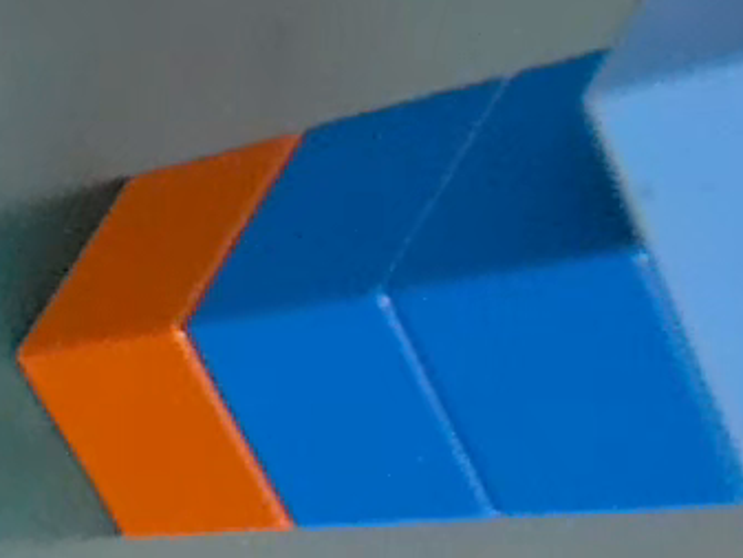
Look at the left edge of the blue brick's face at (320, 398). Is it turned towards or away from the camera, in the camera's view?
Away
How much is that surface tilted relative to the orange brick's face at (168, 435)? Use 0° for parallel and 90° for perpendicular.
3°
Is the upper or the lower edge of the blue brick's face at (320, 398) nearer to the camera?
Upper
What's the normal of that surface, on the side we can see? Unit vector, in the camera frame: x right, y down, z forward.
[-0.41, 0.56, -0.72]
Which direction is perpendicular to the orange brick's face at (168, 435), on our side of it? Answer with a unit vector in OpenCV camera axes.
[-0.37, 0.60, -0.70]
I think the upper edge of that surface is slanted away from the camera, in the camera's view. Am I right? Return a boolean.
False
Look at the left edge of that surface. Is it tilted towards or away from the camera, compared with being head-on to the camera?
Away
